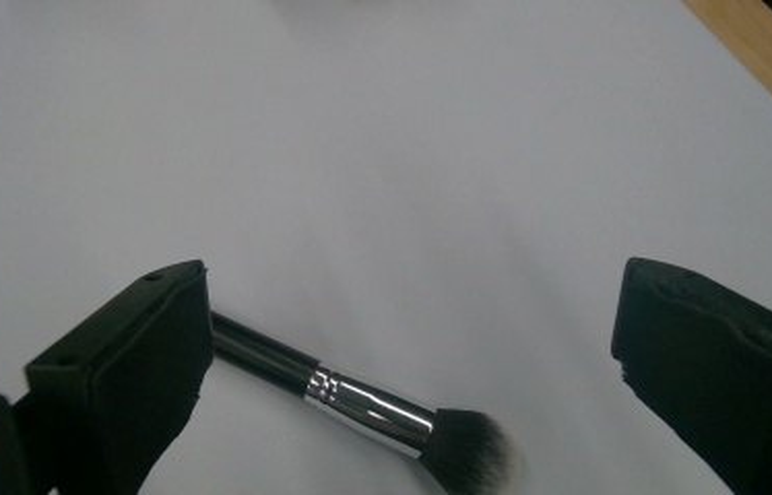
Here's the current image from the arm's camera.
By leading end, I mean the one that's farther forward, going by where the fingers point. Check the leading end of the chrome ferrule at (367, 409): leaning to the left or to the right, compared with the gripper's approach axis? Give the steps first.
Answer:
Ends: left (309, 380); right (428, 438)
Axis, right to left (right, down, forward): x=-0.91, y=-0.39, z=0.12
Fingers: x=-0.03, y=-0.31, z=0.95
Result: left
